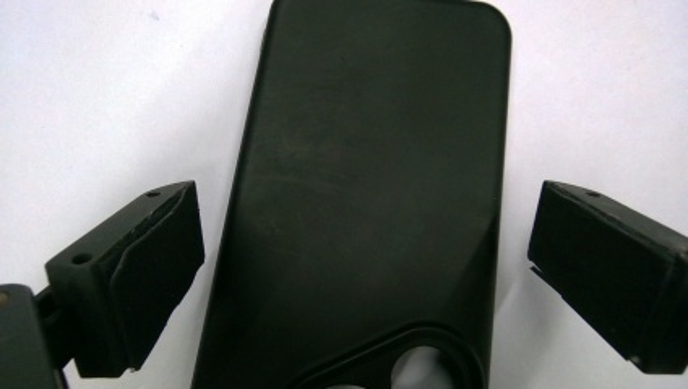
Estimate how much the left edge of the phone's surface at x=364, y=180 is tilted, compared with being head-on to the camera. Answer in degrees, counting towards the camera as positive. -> 4
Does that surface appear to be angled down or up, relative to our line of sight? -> up
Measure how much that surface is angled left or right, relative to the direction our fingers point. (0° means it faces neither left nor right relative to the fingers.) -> 0°
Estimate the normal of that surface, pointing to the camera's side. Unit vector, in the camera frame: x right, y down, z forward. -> [0.01, -0.18, -0.98]
